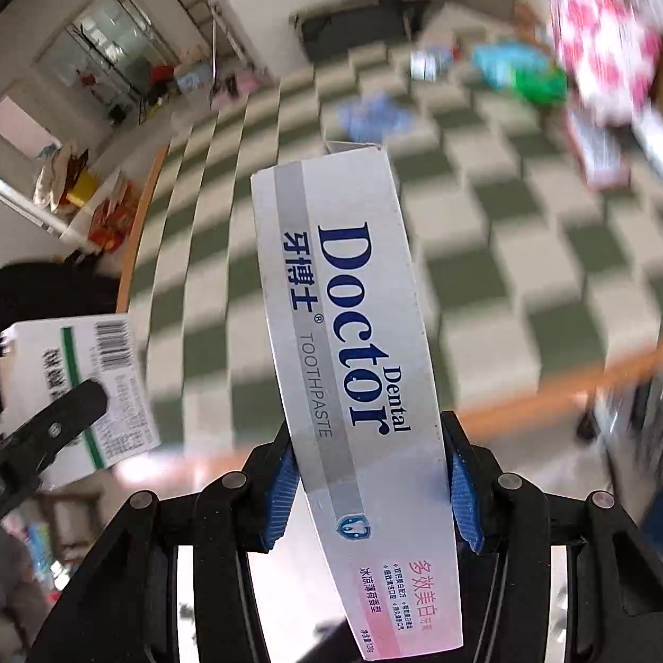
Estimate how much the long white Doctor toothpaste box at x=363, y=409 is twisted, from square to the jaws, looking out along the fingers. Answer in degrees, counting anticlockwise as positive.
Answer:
11
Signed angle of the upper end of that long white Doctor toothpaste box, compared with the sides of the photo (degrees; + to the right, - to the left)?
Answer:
-11
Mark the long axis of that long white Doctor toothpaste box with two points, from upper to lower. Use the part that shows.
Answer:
x=318, y=154 and x=417, y=657
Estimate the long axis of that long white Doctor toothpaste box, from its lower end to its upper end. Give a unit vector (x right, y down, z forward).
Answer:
[-0.18, -0.98, 0.02]
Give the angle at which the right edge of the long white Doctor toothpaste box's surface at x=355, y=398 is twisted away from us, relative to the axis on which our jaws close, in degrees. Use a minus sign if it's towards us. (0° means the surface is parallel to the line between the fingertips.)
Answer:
2
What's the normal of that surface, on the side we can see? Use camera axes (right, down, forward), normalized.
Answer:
[-0.08, 0.00, -1.00]
